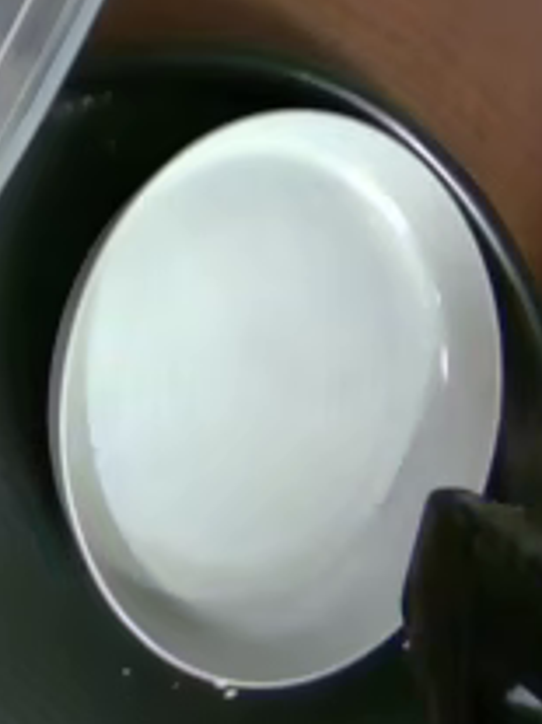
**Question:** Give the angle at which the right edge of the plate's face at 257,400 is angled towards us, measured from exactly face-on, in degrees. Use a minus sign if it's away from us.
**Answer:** -43

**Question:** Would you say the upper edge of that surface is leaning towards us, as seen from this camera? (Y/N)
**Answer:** Y

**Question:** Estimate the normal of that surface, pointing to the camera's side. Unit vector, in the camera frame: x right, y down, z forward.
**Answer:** [0.68, 0.13, -0.72]

